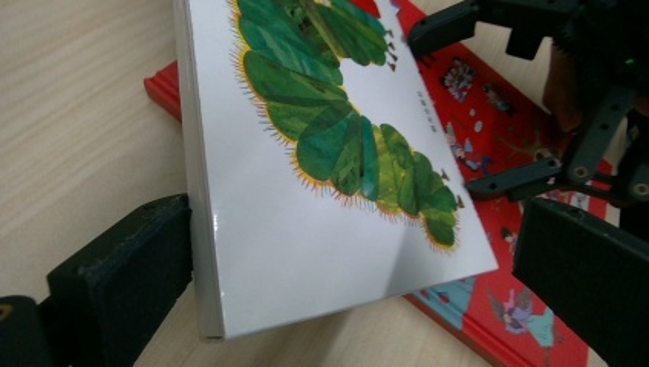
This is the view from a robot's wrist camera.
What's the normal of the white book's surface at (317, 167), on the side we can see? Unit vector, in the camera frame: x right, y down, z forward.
x=0.59, y=-0.40, z=-0.70
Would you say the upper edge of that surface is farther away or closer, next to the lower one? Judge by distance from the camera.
farther away
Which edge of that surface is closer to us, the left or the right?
left
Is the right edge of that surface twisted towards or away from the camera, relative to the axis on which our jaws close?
away
